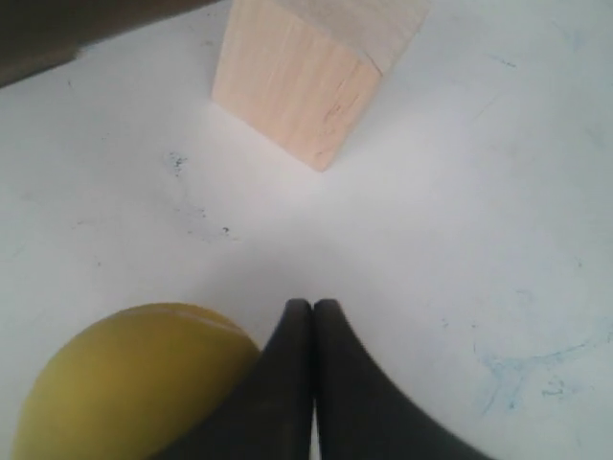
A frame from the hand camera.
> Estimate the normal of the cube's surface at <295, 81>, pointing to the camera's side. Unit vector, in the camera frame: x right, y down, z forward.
x=-0.45, y=0.68, z=-0.58
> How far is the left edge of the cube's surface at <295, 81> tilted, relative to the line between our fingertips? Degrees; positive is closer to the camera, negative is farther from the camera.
-27
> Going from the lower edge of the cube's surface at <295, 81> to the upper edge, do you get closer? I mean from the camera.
yep
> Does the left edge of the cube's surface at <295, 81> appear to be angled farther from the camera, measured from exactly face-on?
yep
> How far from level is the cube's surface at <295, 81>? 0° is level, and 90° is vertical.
90°
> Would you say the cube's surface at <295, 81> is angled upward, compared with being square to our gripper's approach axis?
nope
